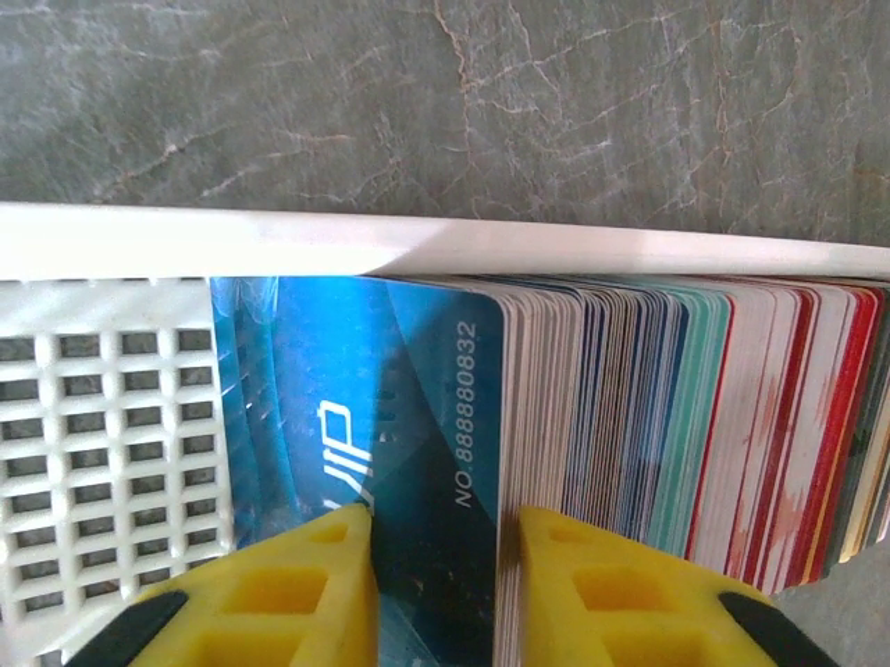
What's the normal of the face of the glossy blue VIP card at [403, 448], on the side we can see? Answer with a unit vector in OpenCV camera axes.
(-0.57, 0.17, -0.80)
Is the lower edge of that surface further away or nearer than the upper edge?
Further away.
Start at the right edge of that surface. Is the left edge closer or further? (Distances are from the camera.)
Further.
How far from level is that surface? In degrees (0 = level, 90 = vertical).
63°.
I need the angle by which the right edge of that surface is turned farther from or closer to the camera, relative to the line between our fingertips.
34° closer.
